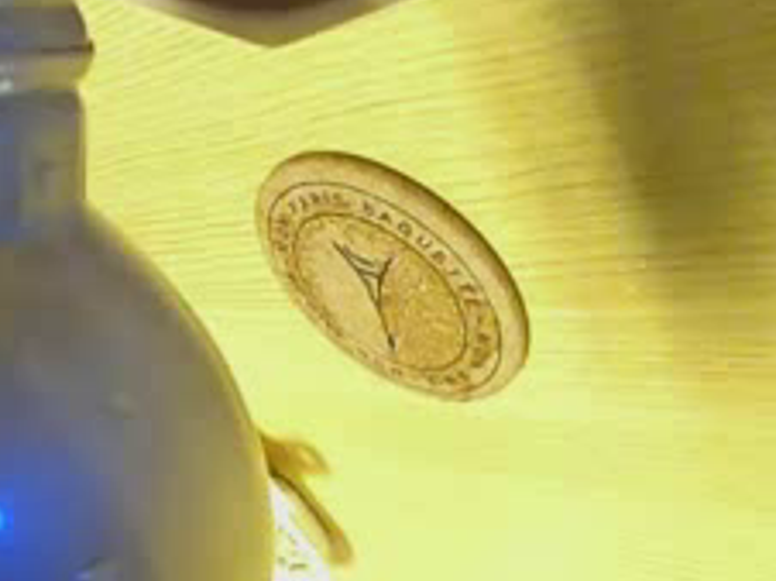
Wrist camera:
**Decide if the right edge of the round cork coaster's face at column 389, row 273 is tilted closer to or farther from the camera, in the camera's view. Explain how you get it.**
Normal (right, down, forward): [-0.53, 0.64, -0.56]
Result: Closer.

